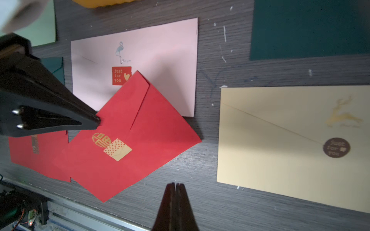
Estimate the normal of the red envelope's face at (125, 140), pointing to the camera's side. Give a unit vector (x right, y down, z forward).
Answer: (0.01, 0.45, -0.90)
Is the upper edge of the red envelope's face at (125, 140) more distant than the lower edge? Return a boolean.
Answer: false
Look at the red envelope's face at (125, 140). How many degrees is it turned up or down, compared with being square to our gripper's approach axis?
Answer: 0 degrees
